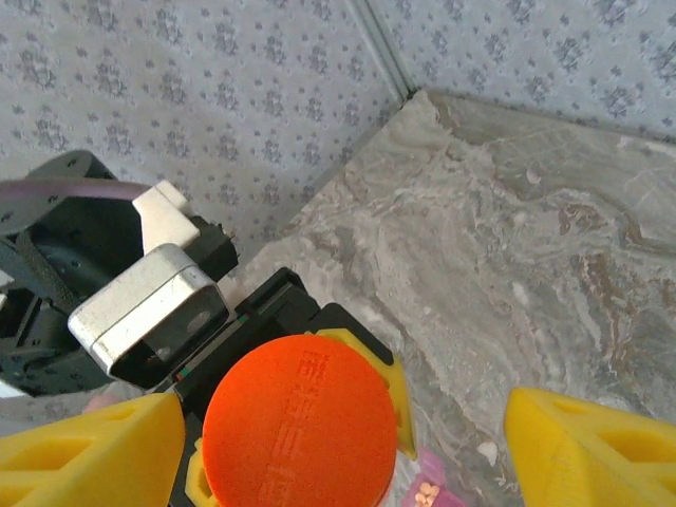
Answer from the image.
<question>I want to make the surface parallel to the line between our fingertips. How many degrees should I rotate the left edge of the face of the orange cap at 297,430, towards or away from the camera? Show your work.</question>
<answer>Normal (right, down, forward): (-0.01, -0.50, -0.87)
Line between the fingertips: (1.00, -0.02, -0.01)
Result: 0 degrees</answer>
